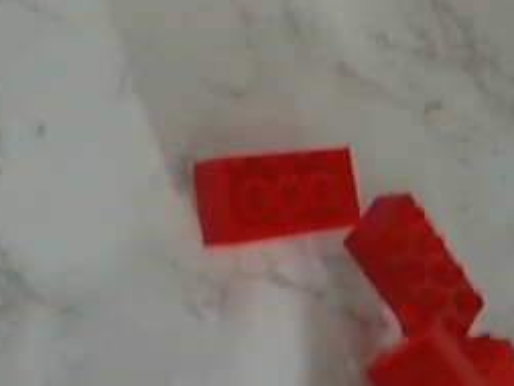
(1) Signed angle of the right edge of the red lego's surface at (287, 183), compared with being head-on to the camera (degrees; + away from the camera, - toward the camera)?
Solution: 38
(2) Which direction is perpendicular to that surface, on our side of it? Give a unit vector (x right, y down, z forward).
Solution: (0.59, -0.07, -0.81)
